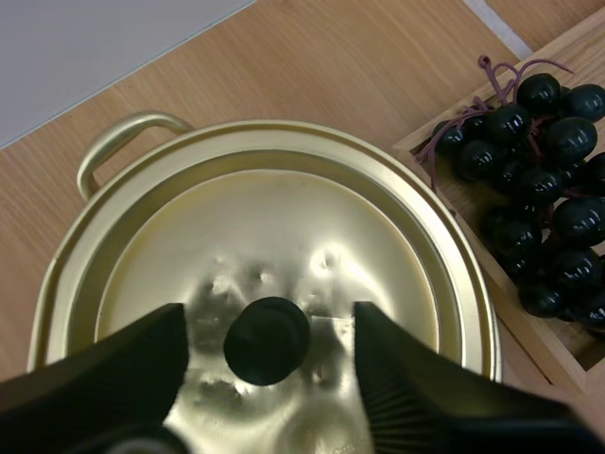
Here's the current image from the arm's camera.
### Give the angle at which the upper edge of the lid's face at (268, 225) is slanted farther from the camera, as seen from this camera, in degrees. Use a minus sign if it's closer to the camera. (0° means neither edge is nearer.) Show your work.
Normal (right, down, forward): x=0.03, y=-0.21, z=-0.98
Result: 12

